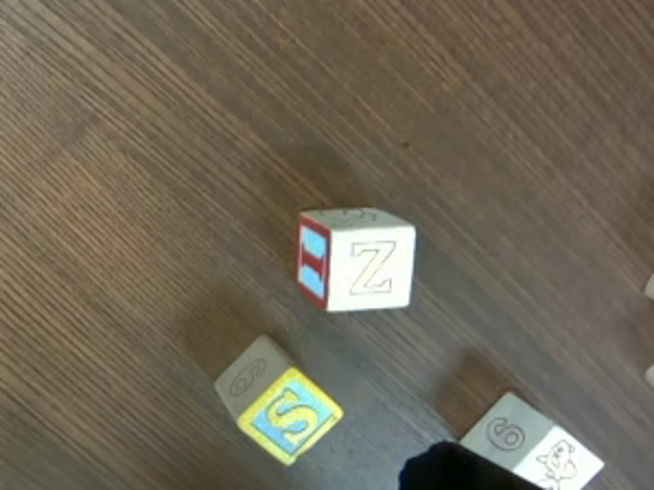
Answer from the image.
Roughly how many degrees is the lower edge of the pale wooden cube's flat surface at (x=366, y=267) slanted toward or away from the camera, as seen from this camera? away from the camera by 19 deg
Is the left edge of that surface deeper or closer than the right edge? closer
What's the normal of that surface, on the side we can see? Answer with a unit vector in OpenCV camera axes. [0.39, 0.27, -0.88]
